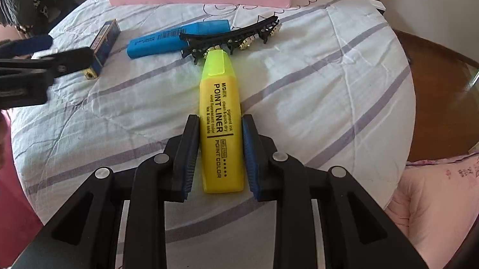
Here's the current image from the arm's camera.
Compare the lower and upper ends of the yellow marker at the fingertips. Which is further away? The upper end.
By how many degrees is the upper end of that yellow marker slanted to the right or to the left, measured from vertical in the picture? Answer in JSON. {"direction": "left", "degrees": 4}
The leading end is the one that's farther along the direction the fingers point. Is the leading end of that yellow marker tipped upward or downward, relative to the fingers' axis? Up.
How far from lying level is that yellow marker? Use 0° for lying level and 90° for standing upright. 7 deg.
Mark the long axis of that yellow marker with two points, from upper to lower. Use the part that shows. (215, 49) and (226, 192)
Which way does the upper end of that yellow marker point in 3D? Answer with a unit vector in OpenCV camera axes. (-0.11, -0.94, 0.31)
